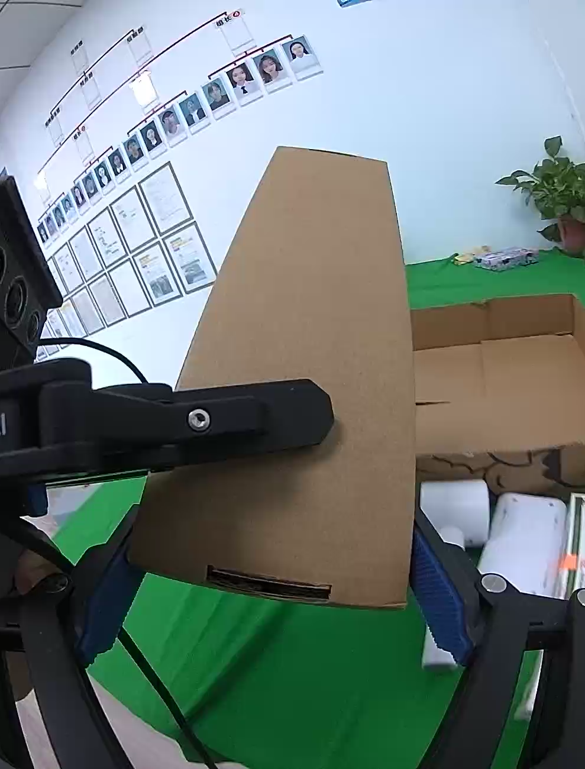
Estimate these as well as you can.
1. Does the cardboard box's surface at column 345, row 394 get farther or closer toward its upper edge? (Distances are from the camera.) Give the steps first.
Normal (right, down, forward): x=0.04, y=-0.53, z=-0.85
Result: farther
